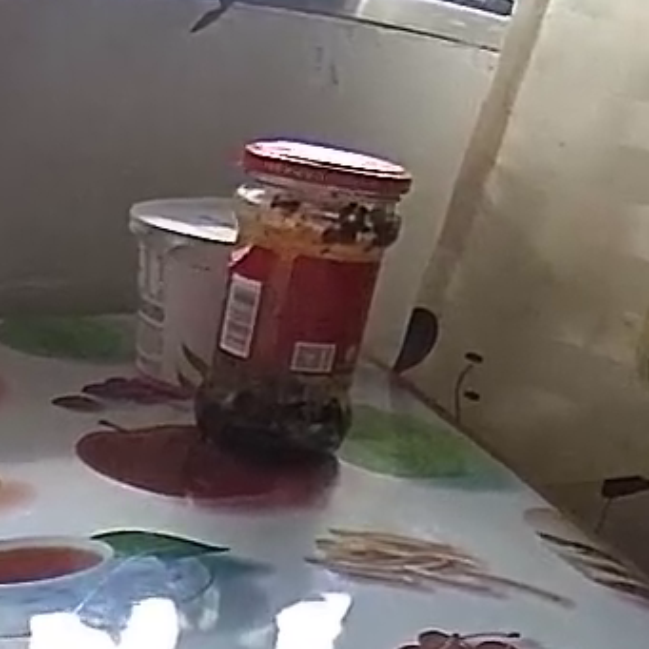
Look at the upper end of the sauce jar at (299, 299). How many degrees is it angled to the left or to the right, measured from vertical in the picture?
12° right
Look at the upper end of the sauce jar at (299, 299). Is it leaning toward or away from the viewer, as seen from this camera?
toward
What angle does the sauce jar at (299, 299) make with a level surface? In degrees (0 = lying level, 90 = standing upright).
89°
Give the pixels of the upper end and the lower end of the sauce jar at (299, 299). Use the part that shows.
(333, 147) and (268, 454)
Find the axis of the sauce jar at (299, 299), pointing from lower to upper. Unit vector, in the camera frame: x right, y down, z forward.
x=0.19, y=-0.95, z=-0.24
